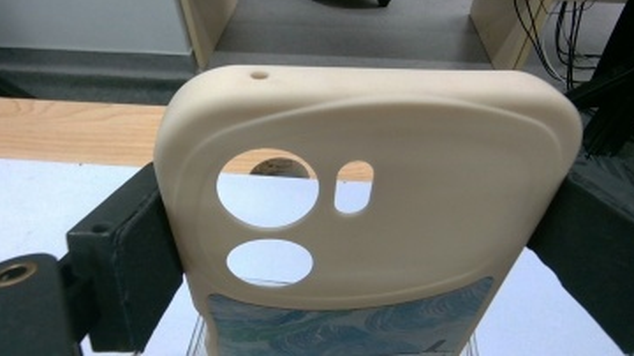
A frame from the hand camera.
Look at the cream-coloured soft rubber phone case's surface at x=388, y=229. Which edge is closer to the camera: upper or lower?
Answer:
the upper edge
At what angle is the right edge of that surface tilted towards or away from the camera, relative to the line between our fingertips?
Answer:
5 deg away from the camera
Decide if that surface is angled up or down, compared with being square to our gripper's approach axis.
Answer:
down
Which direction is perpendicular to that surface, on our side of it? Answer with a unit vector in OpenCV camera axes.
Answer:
(0.06, 0.57, -0.82)
